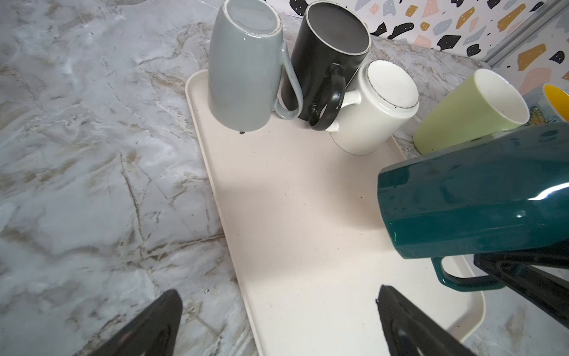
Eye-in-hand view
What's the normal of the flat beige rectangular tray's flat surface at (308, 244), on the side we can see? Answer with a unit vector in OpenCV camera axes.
x=0.27, y=-0.41, z=-0.87
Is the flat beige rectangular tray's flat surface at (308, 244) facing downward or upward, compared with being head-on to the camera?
up
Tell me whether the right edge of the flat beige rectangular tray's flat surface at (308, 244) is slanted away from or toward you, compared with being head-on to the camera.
away
